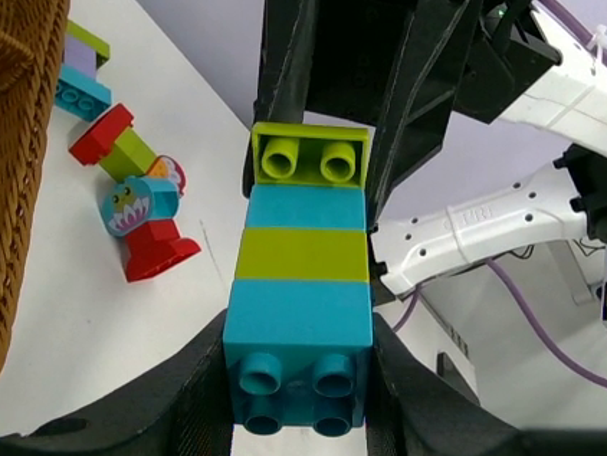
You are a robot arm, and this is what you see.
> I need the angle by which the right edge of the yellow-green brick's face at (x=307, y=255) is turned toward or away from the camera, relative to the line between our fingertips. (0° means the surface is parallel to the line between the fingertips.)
1° away
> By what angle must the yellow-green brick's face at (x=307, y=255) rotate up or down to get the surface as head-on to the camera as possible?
turn it 47° down
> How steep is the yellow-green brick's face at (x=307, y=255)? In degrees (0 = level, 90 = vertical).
53°
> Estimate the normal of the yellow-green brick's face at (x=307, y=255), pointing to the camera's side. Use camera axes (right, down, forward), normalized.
x=0.00, y=-0.77, z=-0.64
